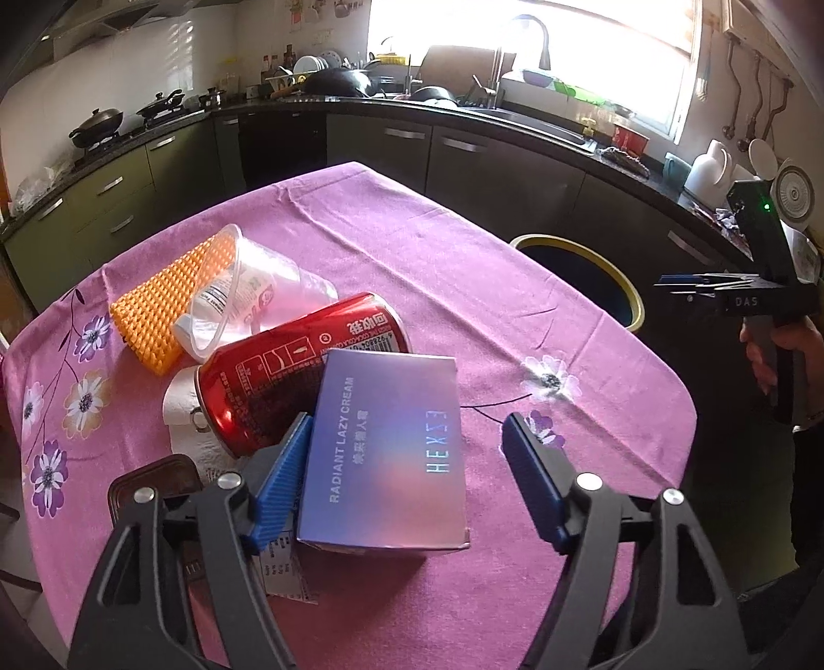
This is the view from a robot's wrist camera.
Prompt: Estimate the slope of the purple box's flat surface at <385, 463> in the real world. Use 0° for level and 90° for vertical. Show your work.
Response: Normal (right, down, forward): [0.07, -0.69, -0.72]
Up: [0.09, -0.67, -0.73]
Result: 2°

